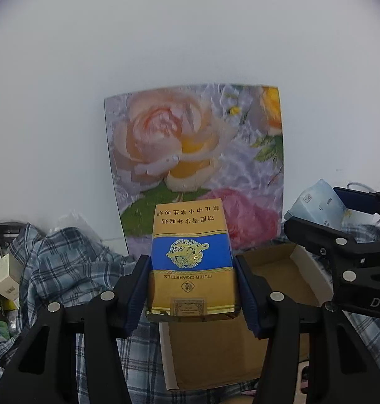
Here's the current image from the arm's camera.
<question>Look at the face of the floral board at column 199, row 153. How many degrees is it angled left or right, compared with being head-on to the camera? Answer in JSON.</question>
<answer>{"direction": "right", "degrees": 6}</answer>
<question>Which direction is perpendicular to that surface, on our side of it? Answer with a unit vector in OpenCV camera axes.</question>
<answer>[0.05, 0.27, -0.96]</answer>
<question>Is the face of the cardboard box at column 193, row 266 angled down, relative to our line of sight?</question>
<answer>Nope.</answer>
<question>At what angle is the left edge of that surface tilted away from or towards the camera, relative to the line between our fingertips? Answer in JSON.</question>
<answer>{"direction": "away", "degrees": 5}</answer>
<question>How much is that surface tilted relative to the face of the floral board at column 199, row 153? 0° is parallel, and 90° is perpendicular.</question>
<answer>61 deg.</answer>
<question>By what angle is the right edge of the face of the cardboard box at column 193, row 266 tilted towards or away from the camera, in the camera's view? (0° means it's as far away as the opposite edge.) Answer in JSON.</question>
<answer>{"direction": "towards", "degrees": 4}</answer>
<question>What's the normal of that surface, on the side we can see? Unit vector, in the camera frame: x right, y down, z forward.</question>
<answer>[-0.08, -0.70, -0.71]</answer>
